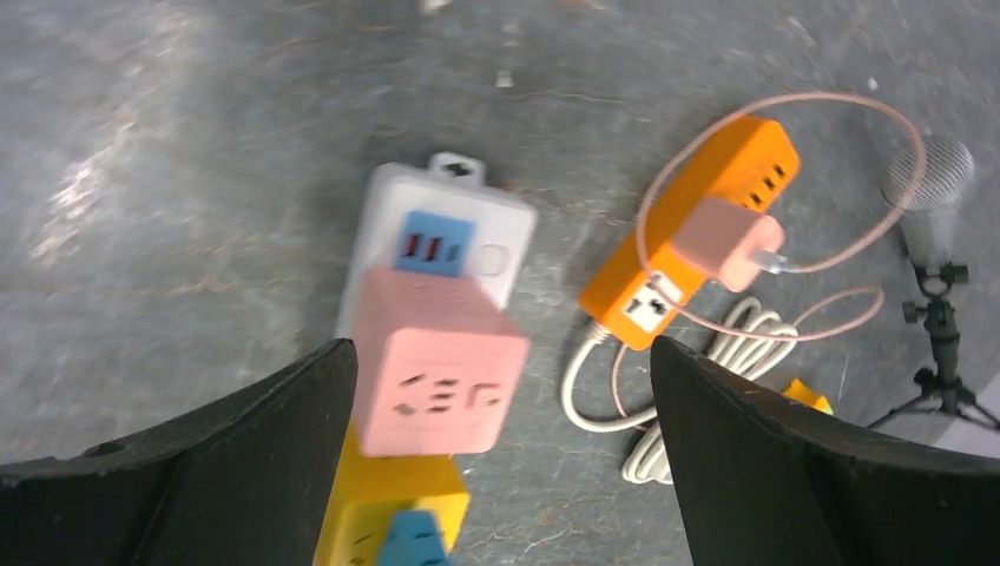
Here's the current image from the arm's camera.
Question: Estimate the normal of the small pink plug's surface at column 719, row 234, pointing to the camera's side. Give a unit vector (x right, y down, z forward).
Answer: (-0.70, -0.47, -0.54)

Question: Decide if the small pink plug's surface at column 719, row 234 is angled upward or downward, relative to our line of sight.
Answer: up

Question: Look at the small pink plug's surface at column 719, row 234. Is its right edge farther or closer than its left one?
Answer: closer

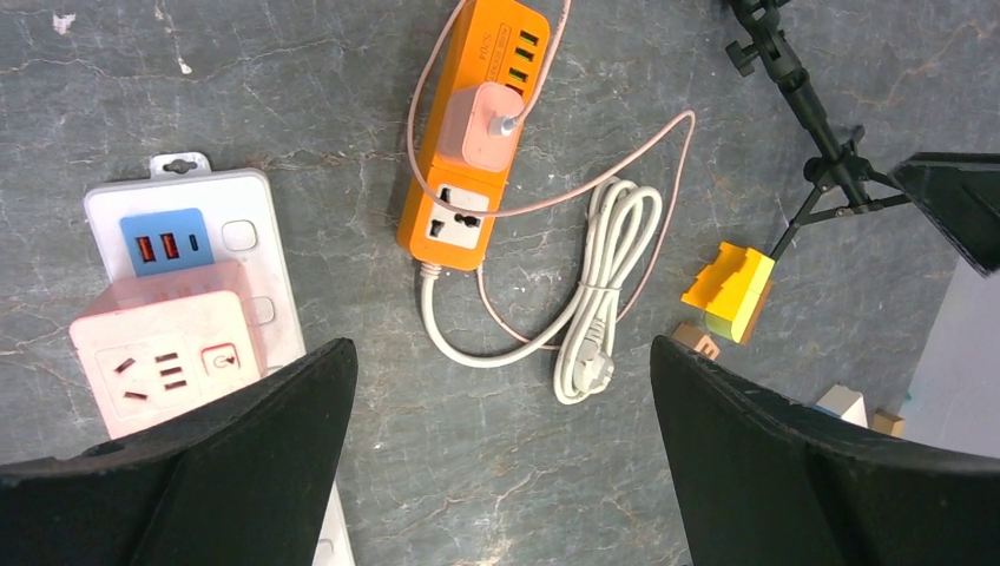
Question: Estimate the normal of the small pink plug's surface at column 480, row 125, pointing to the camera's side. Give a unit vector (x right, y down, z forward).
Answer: (0.39, 0.25, -0.88)

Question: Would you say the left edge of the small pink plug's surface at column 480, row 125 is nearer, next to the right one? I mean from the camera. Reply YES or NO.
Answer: YES

